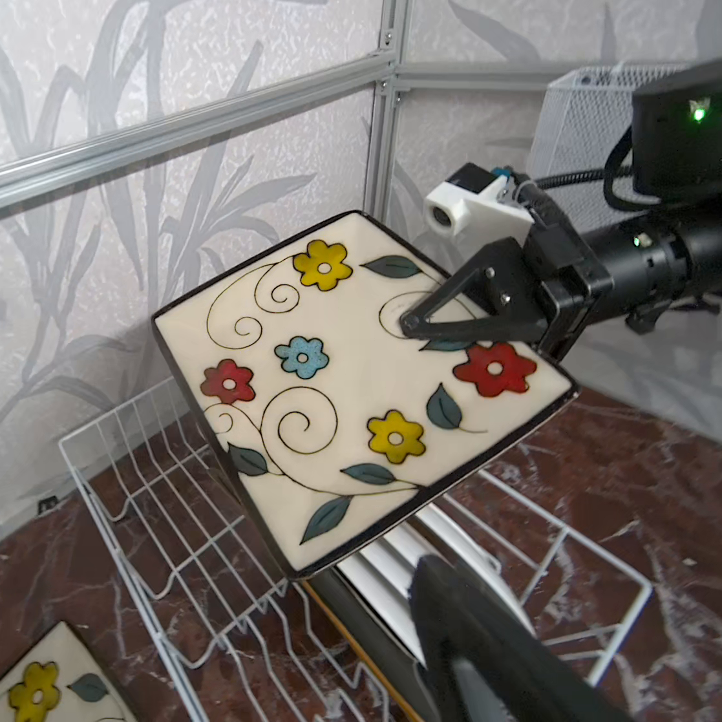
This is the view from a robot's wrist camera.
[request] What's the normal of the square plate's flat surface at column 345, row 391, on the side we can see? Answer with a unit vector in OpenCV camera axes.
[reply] [0.06, -0.56, -0.83]
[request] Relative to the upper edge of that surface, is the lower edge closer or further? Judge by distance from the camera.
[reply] closer
